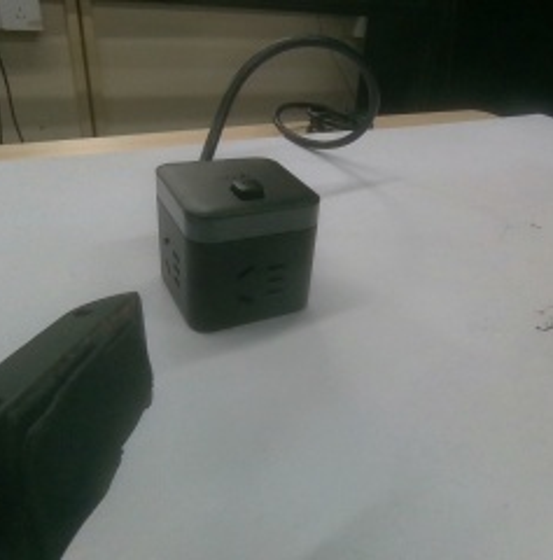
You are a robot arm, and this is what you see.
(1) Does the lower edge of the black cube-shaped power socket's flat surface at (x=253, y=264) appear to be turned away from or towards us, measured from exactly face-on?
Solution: away
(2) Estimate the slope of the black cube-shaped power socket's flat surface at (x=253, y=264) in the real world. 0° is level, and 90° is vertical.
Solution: 90 degrees
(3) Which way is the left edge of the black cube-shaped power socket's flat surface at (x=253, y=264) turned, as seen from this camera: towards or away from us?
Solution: towards
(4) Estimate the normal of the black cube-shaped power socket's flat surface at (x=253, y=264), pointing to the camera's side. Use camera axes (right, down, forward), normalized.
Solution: x=0.41, y=0.51, z=-0.75
